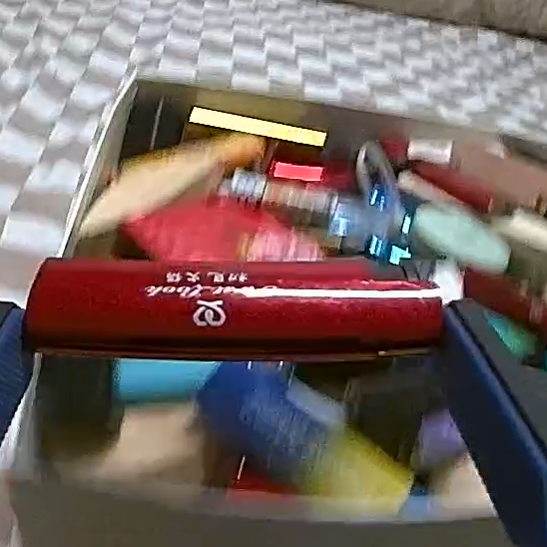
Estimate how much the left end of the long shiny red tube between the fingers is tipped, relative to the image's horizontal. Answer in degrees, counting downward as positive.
0
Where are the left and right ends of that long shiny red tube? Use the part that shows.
(23, 309) and (441, 309)
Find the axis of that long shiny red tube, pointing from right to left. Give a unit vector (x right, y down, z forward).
(-1.00, 0.01, -0.03)
